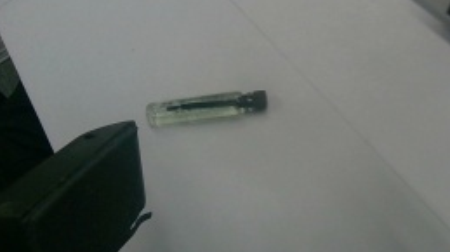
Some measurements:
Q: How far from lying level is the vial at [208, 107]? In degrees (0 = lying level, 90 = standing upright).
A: 1°
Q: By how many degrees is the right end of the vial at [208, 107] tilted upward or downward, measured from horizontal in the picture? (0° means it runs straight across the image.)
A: upward by 8°
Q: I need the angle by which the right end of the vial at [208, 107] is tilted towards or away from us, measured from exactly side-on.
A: towards us by 19°
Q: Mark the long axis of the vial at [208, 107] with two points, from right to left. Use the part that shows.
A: [267, 99] and [146, 116]
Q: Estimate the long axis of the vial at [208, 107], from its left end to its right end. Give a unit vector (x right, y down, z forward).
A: [0.95, -0.12, -0.28]
